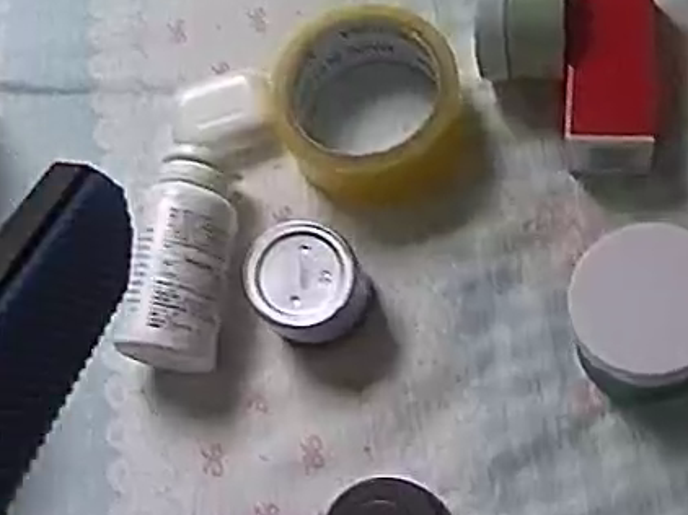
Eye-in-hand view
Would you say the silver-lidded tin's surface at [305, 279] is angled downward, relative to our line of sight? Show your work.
Normal (right, down, forward): [-0.22, -0.32, -0.92]
Result: no
